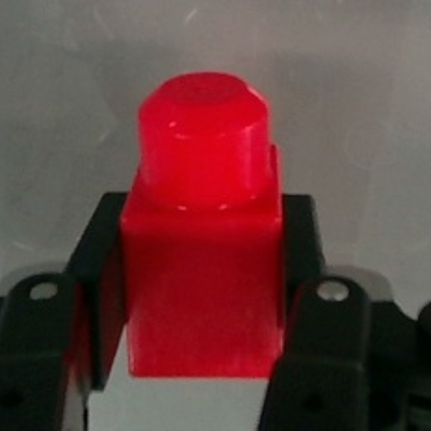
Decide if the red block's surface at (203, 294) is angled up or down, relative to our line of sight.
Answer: down
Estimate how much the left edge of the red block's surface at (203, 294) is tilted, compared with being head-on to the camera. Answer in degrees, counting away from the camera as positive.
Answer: 6
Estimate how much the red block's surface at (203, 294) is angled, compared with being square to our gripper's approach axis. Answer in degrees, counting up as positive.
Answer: -3
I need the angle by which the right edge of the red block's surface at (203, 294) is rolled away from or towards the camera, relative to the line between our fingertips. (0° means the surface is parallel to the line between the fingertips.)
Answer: 2° towards
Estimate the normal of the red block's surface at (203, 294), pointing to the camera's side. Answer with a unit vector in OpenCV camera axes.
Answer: (-0.08, 0.42, -0.90)
